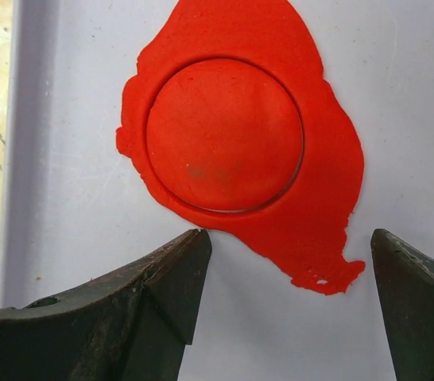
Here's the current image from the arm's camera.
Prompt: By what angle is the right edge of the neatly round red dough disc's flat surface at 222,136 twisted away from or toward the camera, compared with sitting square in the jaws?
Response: 2 deg away

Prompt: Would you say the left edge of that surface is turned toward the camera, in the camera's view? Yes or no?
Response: no

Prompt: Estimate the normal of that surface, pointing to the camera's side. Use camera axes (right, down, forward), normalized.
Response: [-0.18, 0.11, -0.98]

